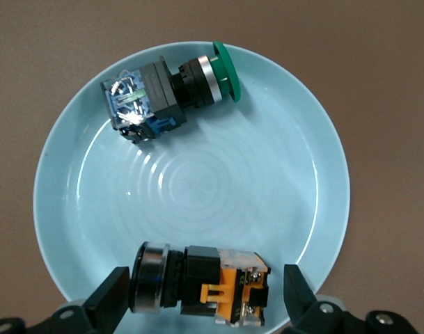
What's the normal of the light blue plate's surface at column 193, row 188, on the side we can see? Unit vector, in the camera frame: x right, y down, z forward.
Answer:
x=-0.06, y=-0.21, z=-0.98
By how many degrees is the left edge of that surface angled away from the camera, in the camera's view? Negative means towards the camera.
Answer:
7
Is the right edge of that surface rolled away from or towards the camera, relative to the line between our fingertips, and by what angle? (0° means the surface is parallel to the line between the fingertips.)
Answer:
0 degrees.
